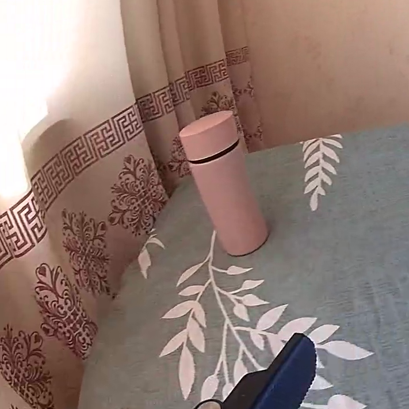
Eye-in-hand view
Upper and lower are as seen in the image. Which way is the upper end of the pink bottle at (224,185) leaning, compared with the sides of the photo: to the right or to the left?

To the left

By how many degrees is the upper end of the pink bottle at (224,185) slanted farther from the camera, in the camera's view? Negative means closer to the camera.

-25

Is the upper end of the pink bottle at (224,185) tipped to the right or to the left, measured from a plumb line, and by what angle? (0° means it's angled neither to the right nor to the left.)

1° to the right

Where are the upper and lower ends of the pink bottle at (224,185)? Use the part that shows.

(204,116) and (249,252)

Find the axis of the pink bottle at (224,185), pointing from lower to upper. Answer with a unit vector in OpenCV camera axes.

[-0.36, -0.83, -0.43]

